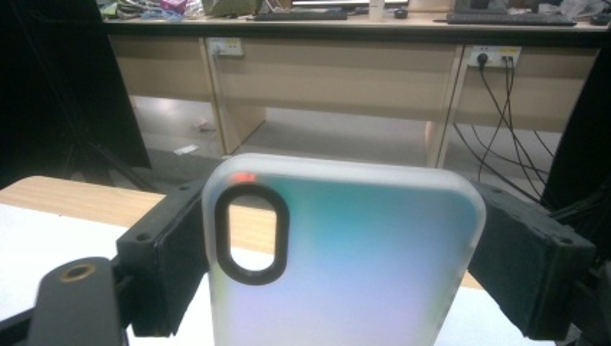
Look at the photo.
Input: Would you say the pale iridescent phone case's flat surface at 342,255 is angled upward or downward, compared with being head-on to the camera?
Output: downward
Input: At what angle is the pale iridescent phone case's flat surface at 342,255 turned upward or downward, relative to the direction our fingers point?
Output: 6° downward
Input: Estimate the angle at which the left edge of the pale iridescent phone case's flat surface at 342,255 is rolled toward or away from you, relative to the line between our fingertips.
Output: 2° away from me
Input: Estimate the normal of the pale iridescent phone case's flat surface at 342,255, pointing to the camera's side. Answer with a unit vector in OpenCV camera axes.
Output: [-0.02, 0.40, -0.92]
